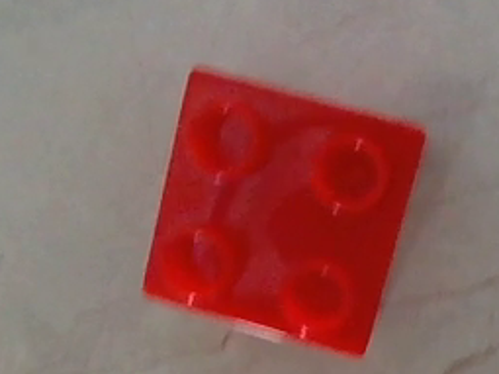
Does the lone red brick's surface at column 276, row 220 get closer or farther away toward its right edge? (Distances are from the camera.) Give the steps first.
Normal (right, down, forward): [-0.20, 0.04, -0.98]
Result: closer
